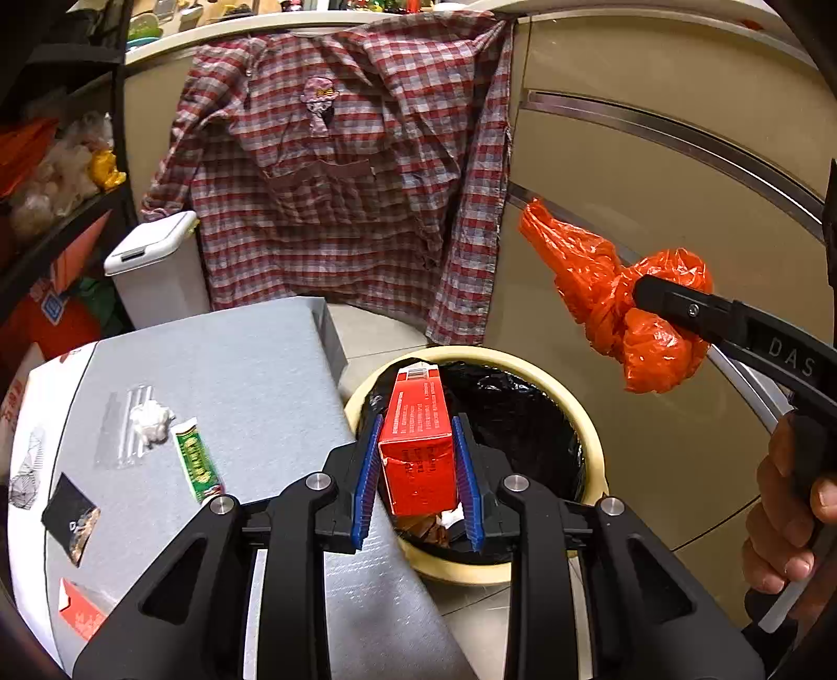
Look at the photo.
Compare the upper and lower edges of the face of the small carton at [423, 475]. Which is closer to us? the upper edge
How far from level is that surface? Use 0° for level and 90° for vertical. 54 degrees
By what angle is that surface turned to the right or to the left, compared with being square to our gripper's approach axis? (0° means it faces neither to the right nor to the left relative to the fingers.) to the left by 1 degree
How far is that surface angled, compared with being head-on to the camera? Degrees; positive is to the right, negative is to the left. 1
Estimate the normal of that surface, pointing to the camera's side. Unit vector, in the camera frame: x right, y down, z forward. x=0.00, y=0.08, z=-1.00
